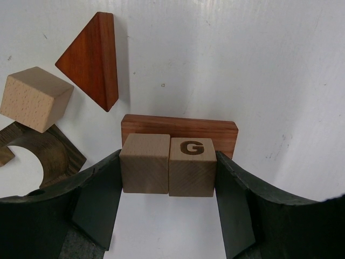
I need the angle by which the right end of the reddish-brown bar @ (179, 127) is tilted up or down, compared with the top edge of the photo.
Down by 6°.
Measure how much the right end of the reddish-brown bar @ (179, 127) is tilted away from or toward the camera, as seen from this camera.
Away by 4°.
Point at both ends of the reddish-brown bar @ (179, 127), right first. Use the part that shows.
(238, 134) and (121, 121)
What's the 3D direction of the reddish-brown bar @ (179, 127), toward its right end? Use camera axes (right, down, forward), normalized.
[0.99, 0.11, 0.03]
